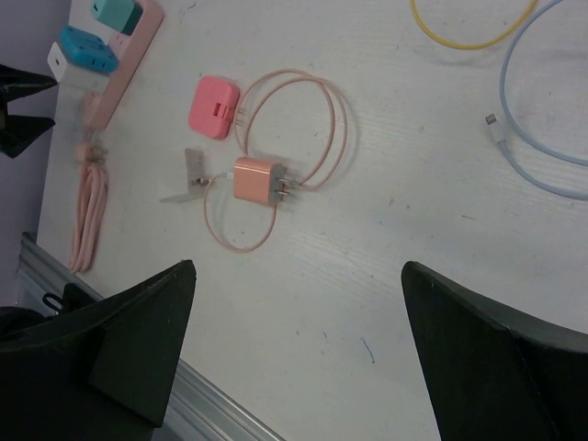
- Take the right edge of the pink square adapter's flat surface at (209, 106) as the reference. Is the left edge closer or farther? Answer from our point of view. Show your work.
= Normal (right, down, forward): (-0.53, 0.00, -0.85)
Result: Farther
